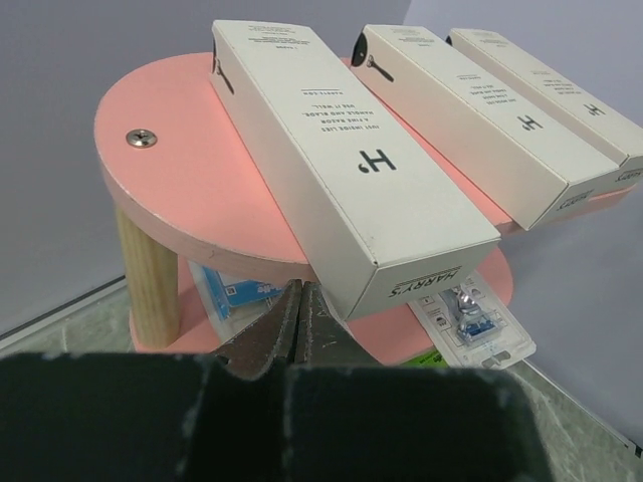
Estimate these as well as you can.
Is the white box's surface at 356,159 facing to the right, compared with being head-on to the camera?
Yes

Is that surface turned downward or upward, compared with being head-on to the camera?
Up

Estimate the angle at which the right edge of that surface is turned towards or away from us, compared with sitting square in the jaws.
Away by 13°

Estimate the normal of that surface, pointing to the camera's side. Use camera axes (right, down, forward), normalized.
x=0.24, y=-0.65, z=-0.73

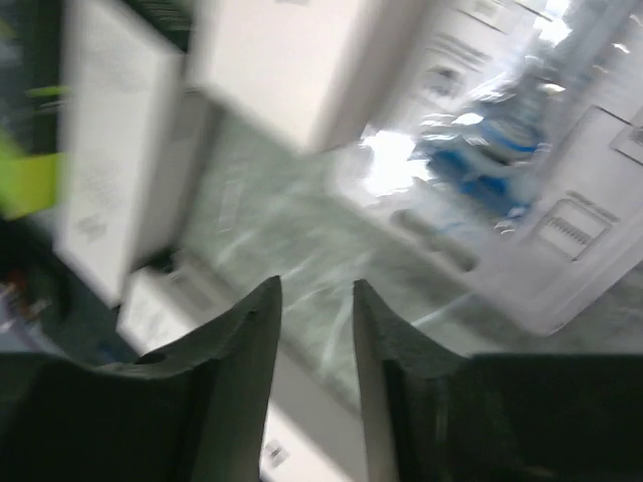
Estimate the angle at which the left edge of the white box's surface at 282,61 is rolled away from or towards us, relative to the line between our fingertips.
Away by 29°

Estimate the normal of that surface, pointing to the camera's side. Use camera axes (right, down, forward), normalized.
x=-0.51, y=0.36, z=-0.78

